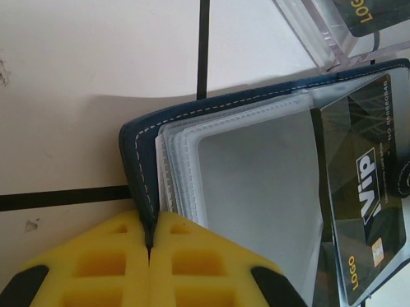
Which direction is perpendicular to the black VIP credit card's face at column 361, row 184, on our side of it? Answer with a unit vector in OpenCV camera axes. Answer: [0.65, 0.15, -0.74]
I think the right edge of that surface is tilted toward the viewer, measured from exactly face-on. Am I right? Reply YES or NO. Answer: NO
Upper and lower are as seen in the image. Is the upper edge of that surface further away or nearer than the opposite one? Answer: nearer
